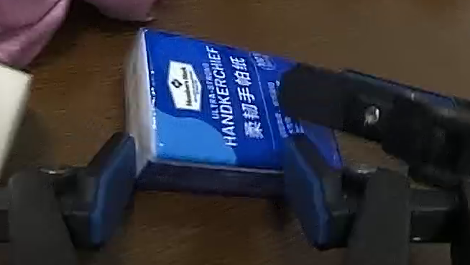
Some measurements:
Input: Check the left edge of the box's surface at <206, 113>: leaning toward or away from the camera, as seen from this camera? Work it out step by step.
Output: Normal (right, down, forward): (0.44, -0.50, -0.74)
Result: Toward.
